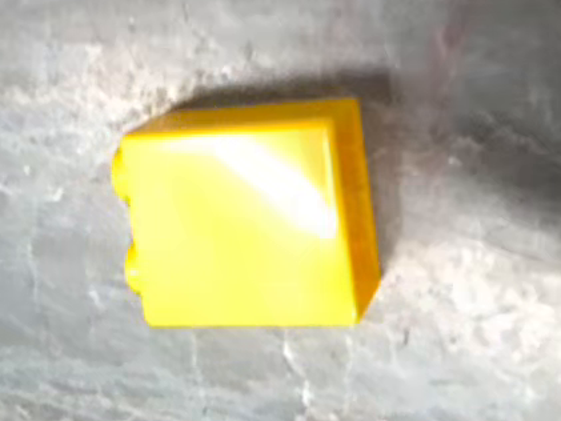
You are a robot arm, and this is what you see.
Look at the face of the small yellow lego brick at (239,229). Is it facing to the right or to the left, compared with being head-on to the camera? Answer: left
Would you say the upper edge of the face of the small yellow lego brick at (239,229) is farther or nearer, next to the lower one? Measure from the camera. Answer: nearer
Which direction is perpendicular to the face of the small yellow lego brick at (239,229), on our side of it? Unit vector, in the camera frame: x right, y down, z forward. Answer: [-0.33, 0.36, -0.87]
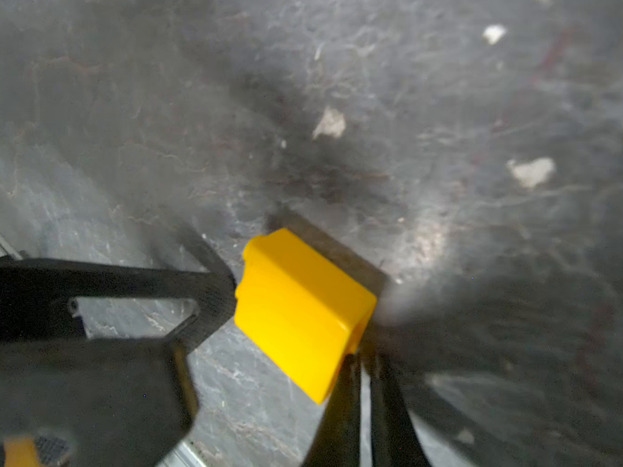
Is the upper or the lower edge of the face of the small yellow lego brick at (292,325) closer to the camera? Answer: upper
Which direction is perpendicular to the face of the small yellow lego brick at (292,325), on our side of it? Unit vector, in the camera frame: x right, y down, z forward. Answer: [-0.62, 0.22, -0.76]
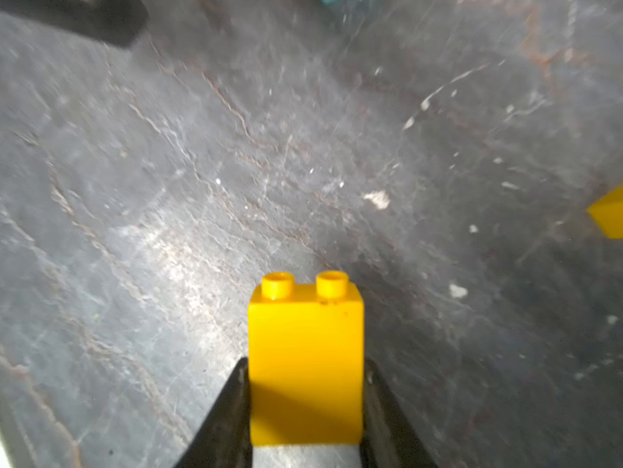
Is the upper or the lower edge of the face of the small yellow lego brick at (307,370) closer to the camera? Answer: upper
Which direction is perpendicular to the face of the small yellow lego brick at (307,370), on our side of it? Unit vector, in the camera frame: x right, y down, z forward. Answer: [0.03, 0.11, -0.99]
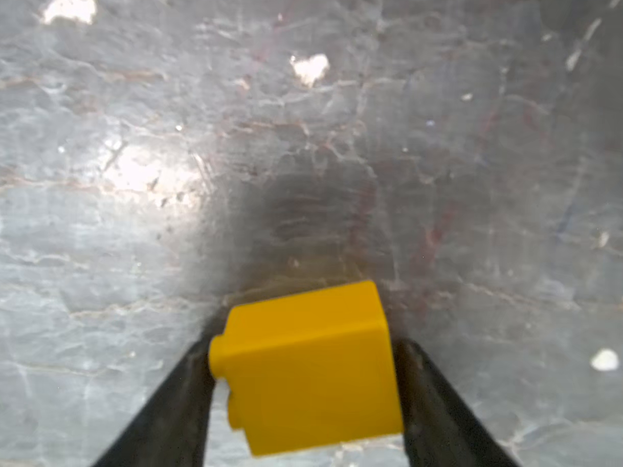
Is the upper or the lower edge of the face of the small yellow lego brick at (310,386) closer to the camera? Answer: upper
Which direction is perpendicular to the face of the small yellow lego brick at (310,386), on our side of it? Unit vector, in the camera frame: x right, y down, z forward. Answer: [-0.02, 0.38, -0.92]
